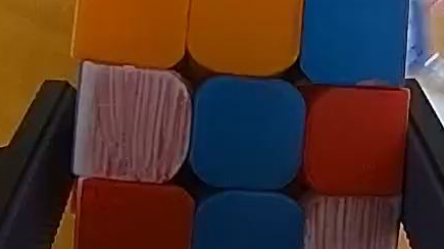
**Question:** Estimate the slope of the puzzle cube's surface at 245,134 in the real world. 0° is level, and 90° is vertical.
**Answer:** 31°.

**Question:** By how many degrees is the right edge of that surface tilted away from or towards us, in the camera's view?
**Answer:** Away by 7°.

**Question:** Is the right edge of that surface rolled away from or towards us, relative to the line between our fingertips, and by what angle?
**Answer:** Away by 5°.

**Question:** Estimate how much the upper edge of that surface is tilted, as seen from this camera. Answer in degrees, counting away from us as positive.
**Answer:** -6

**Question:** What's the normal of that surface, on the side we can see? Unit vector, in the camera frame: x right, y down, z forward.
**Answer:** [0.09, 0.09, -0.99]

